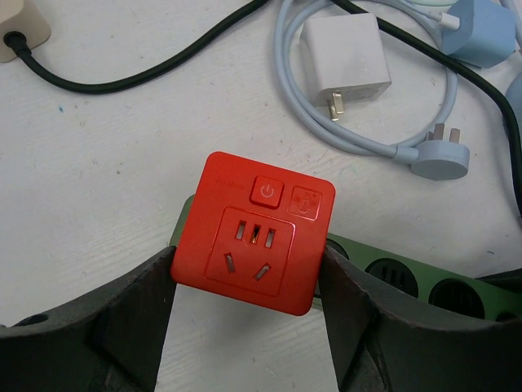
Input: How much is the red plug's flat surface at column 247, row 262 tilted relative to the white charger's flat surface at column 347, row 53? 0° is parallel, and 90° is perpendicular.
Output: 7 deg
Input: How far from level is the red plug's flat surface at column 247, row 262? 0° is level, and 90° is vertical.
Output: 6 deg
